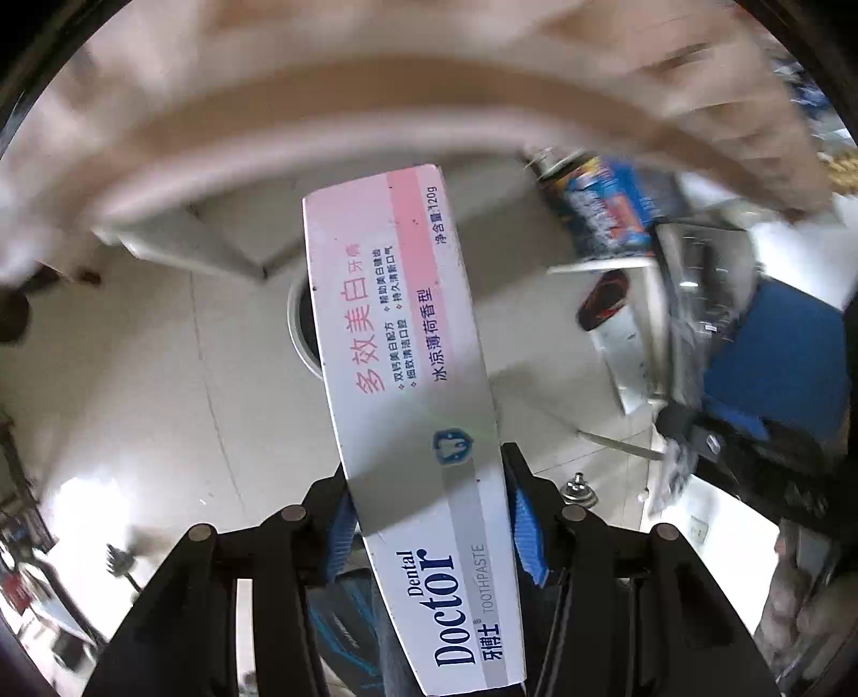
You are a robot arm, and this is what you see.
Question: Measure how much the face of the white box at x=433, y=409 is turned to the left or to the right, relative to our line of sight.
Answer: Left by 1°.

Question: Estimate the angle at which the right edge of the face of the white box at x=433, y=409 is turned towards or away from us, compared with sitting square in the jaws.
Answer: Towards by 2°.

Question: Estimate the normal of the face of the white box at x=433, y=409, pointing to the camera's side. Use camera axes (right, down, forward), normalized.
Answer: x=-0.03, y=-0.05, z=-1.00

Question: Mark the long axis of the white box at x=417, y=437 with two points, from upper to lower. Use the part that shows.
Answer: x=374, y=171 and x=472, y=694

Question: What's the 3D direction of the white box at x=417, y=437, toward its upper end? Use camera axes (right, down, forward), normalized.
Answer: x=-0.17, y=-0.98, z=0.05

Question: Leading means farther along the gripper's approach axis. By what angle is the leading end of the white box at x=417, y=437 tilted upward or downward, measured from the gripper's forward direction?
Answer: Up by 75°.

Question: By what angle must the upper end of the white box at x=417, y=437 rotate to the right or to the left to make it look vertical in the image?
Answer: Turn it right by 11°.

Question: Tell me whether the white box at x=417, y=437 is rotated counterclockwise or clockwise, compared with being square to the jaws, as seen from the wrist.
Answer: CCW.

